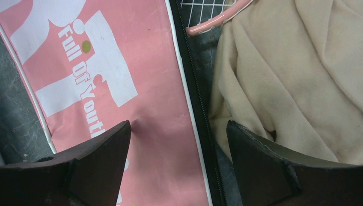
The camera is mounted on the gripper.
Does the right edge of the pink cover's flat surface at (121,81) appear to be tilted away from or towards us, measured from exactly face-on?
Towards us.
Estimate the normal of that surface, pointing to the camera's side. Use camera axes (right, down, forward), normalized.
[-0.32, 0.08, -0.94]
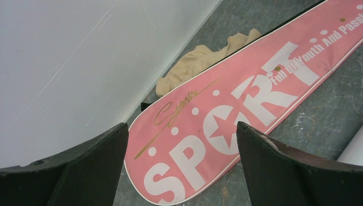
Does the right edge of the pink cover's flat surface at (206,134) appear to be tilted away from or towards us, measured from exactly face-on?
Towards us.
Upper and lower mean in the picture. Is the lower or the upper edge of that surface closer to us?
The lower edge.
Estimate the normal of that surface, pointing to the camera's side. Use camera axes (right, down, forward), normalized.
[-0.39, -0.31, -0.86]
